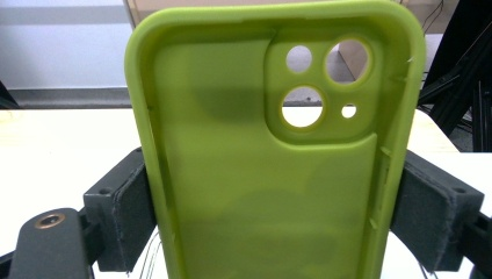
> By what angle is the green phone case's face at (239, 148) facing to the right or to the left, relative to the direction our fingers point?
1° left
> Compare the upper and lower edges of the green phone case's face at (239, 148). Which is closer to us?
Upper
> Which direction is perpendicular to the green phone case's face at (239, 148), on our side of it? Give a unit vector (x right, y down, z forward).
x=0.00, y=0.30, z=-0.95
